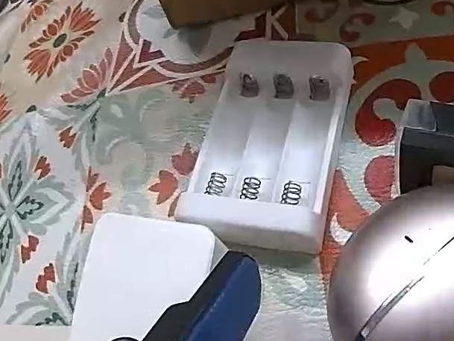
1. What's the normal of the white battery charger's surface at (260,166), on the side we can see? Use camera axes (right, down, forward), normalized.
(-0.31, -0.55, -0.78)
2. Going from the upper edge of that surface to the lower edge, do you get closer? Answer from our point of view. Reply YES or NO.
YES
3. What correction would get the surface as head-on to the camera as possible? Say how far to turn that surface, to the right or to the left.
Turn it 17° to the right.
